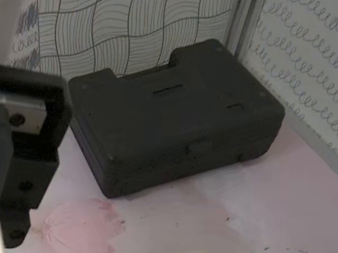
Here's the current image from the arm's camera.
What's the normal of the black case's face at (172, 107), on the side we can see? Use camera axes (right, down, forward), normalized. (0.13, -0.82, -0.56)
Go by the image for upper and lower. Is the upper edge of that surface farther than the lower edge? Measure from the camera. Yes.
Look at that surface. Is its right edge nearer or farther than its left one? Farther.
